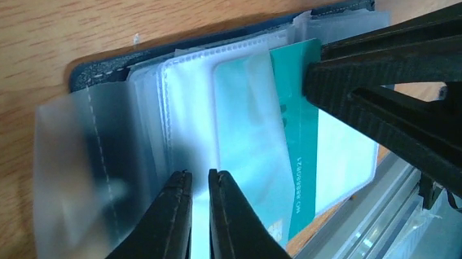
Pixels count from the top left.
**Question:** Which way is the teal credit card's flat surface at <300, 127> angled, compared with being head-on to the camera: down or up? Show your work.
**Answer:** Normal (right, down, forward): (0.66, 0.31, -0.69)
Result: down

